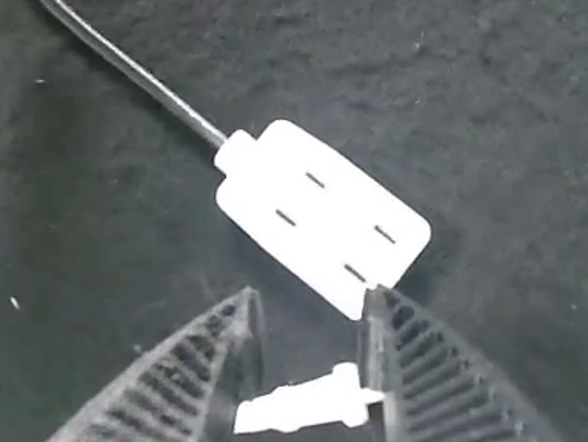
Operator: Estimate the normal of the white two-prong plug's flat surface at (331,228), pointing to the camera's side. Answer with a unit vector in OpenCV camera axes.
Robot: x=-0.08, y=-0.12, z=-0.99
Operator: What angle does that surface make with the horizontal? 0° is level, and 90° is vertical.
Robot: 4 degrees.
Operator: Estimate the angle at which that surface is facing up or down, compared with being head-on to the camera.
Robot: 6 degrees up.
